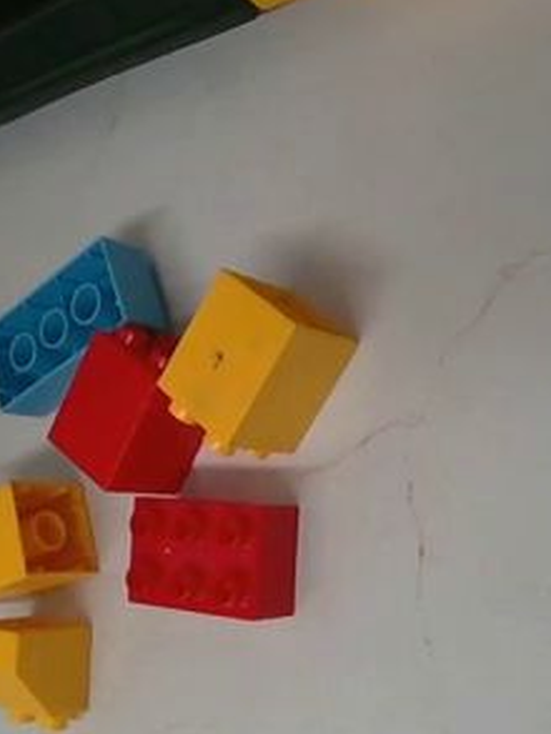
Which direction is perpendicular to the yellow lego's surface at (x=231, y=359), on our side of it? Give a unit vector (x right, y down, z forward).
x=-0.59, y=-0.13, z=-0.80

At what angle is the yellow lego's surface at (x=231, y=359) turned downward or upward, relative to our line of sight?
Up by 10°.

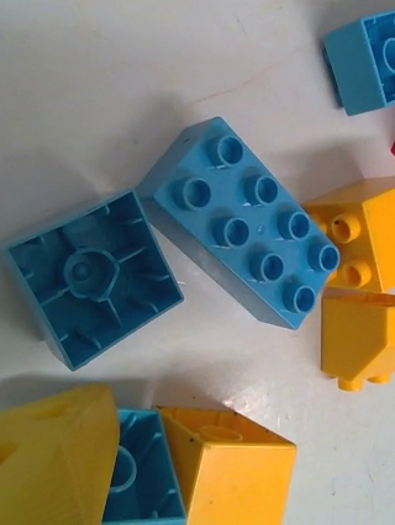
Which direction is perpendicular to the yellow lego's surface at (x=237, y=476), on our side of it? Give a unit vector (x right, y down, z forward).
x=0.48, y=0.12, z=-0.87

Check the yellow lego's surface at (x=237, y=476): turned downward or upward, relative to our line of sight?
Down.

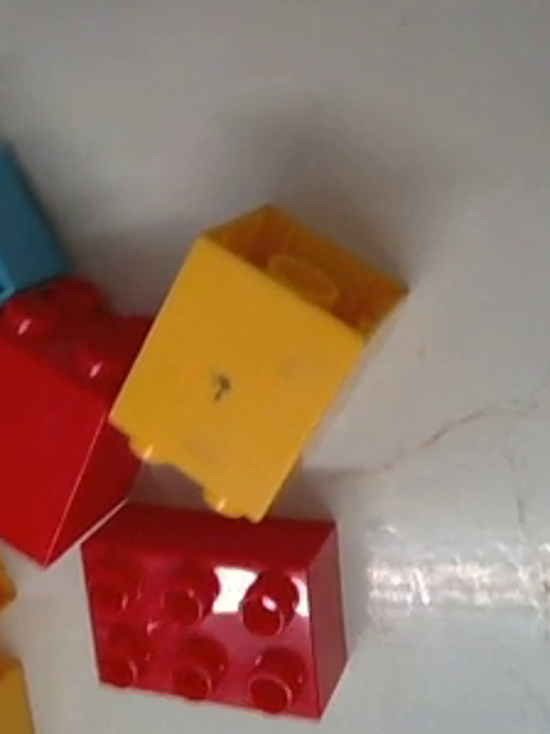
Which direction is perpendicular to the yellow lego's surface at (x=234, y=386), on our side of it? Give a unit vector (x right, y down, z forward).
x=-0.34, y=0.30, z=-0.89

